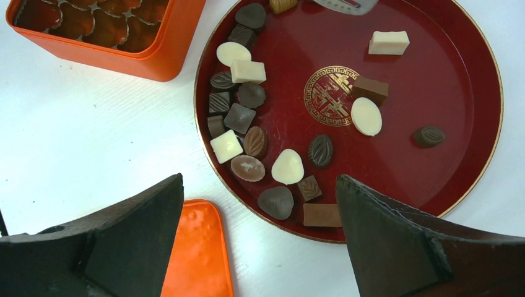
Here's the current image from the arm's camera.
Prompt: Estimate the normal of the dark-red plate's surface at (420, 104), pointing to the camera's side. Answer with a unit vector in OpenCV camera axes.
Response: x=-0.08, y=-0.20, z=-0.98

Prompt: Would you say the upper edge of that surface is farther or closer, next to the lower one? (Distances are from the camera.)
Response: Farther.

